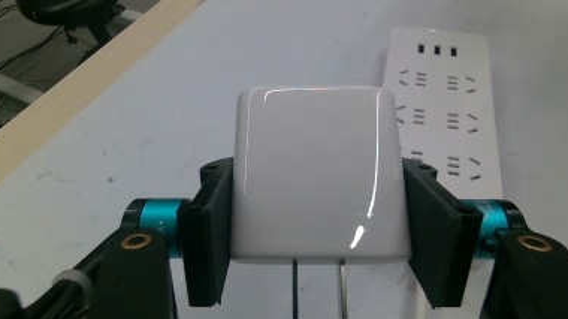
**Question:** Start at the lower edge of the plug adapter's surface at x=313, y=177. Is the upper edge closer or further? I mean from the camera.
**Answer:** Further

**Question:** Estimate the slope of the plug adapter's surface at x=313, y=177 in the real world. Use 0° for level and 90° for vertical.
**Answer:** 15 deg

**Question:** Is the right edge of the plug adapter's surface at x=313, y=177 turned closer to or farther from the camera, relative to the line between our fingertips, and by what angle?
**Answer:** Closer by 3 deg

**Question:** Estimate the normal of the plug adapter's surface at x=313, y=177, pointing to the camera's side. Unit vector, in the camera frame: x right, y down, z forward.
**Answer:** [-0.05, -0.35, -0.94]

